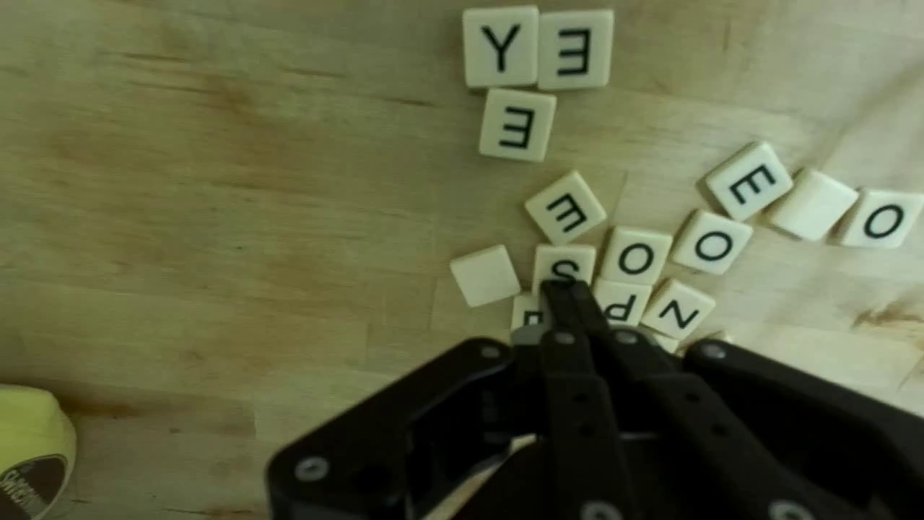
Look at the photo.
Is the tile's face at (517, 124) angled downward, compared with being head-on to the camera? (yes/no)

yes

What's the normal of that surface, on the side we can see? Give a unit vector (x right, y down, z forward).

[-0.01, 0.51, -0.86]

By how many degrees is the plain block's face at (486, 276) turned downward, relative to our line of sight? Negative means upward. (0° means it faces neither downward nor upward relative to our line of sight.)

31

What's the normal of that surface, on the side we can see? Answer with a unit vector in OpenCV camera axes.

[0.02, 0.49, -0.87]

